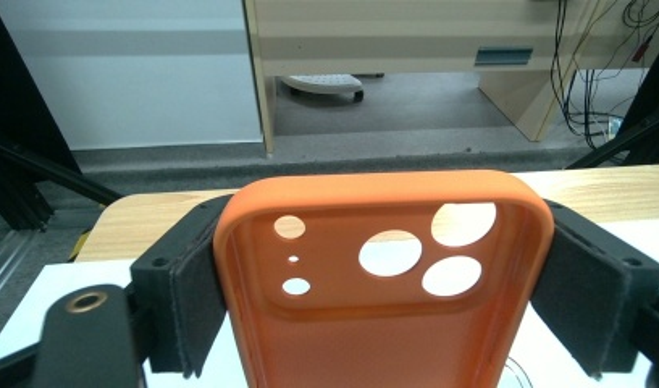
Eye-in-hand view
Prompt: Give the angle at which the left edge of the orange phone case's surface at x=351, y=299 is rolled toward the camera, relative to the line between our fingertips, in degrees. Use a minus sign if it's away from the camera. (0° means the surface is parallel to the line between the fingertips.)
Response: 3

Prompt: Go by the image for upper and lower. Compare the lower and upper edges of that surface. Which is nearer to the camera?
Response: The upper edge.

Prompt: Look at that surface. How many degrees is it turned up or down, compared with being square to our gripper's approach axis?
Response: Down by 10°.

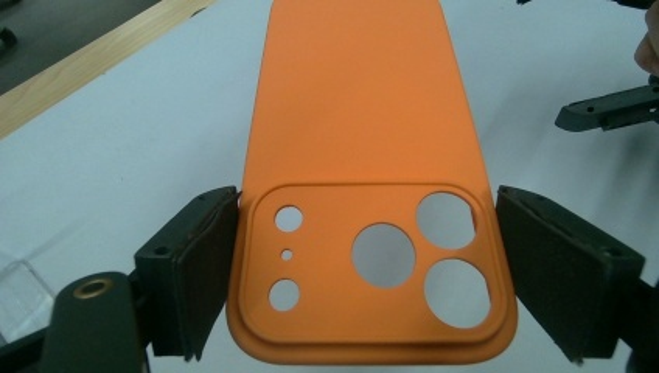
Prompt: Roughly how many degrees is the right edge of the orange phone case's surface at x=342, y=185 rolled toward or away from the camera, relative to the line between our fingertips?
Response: 0°.

